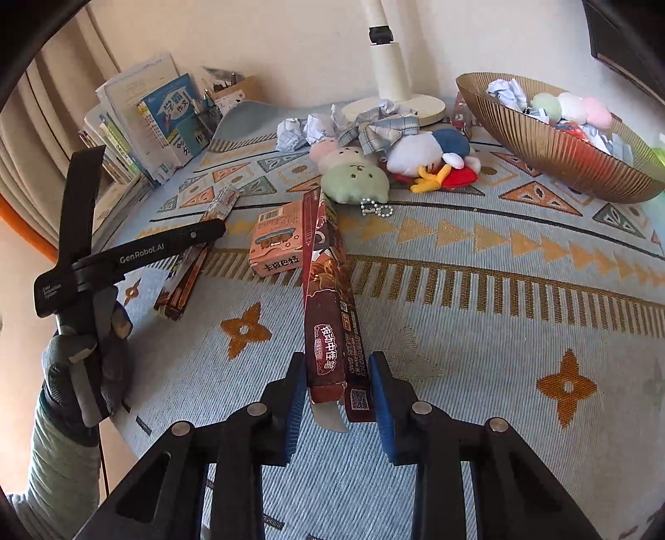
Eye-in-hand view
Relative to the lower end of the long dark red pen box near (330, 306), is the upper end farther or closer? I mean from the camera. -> Farther.
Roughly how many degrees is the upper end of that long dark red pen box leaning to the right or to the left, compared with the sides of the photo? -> Left by 6 degrees.
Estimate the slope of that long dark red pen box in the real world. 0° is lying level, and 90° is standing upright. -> 3 degrees.
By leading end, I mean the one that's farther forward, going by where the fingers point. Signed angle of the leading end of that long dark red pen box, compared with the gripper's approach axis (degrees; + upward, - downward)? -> 38
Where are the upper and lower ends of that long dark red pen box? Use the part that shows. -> (319, 188) and (342, 425)
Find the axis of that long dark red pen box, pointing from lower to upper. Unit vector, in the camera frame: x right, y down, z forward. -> [-0.08, -0.73, 0.68]
